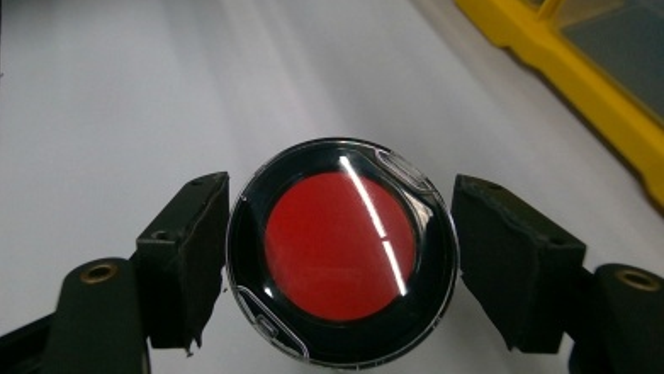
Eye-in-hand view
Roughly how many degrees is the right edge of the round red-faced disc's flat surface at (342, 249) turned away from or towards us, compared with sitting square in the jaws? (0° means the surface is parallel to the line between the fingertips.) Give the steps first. Normal (right, down, forward): [0.06, -0.34, -0.94]
Line between the fingertips: [1.00, 0.00, 0.08]
Result: towards us by 1°
